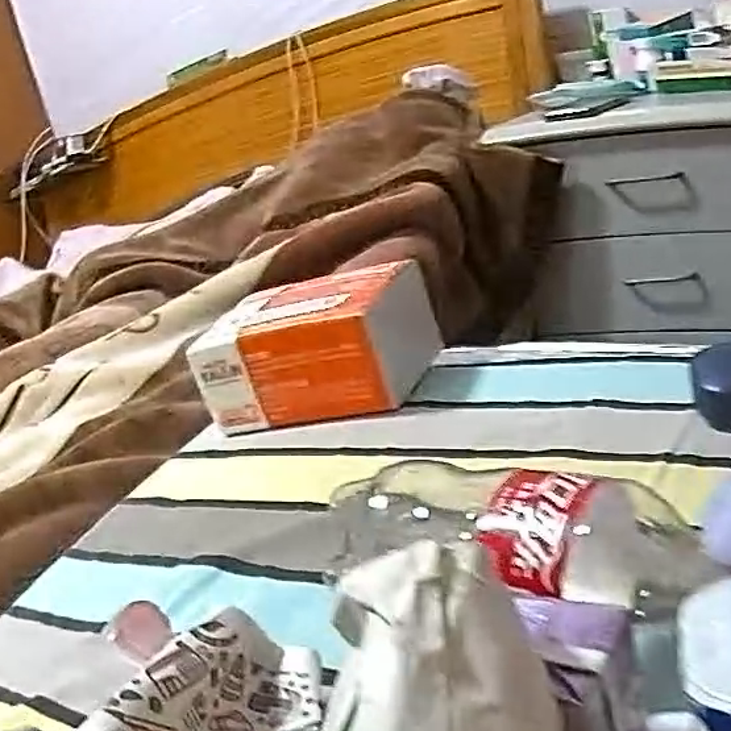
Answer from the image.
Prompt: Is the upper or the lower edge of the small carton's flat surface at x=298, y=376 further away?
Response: Lower.

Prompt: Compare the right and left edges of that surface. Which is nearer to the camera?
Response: Right.

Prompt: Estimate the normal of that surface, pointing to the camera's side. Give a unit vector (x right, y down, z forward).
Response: [-0.38, 0.41, -0.83]

